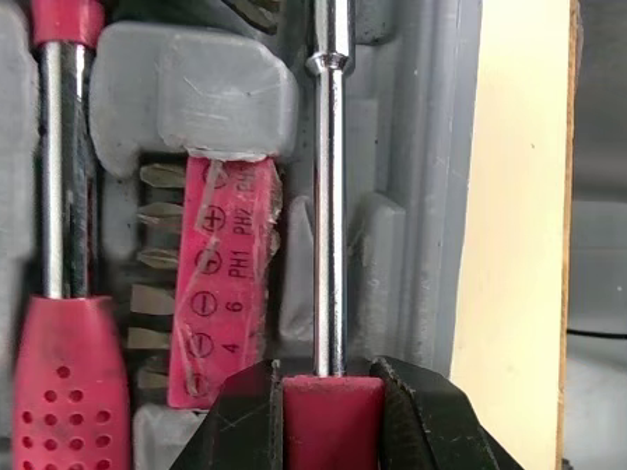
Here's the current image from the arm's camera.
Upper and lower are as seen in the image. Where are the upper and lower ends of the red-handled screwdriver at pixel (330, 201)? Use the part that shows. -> (328, 0) and (331, 375)
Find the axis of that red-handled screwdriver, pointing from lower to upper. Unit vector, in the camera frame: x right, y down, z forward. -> (-0.01, -0.99, 0.14)
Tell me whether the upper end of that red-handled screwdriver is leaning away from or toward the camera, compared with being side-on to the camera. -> away
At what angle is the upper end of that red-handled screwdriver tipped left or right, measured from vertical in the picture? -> 0°
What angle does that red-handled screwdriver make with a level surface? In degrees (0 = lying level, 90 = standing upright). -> 4°
